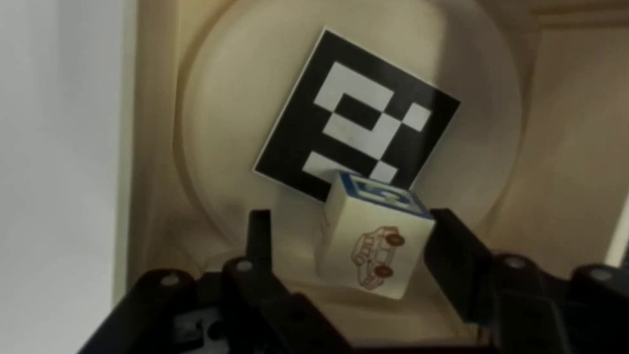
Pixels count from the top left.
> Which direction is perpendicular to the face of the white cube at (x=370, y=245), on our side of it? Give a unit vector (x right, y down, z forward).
[0.00, 0.31, -0.95]
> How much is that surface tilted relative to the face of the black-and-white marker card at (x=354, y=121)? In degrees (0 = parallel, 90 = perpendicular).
7°
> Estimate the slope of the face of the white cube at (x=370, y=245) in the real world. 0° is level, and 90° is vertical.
3°
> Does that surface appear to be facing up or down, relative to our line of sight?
Down
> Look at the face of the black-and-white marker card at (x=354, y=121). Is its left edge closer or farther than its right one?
Closer
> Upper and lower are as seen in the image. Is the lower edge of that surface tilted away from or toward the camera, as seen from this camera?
Away
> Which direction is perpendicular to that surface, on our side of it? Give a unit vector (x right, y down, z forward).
[0.12, 0.32, -0.94]
